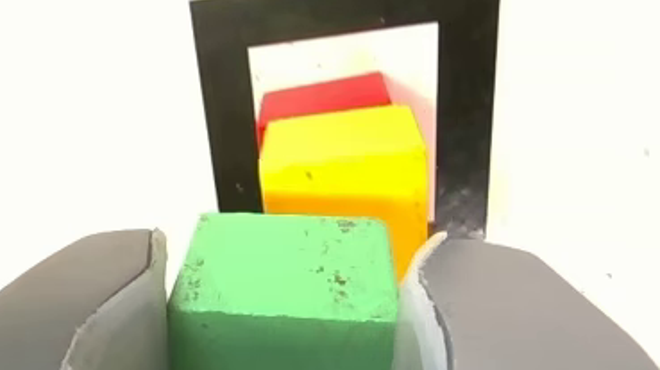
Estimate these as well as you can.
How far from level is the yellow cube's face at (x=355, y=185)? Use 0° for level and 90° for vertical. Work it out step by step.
Normal (right, down, forward): [0.01, 0.29, -0.96]
Up: [0.03, 0.37, -0.93]
Result: 5 degrees
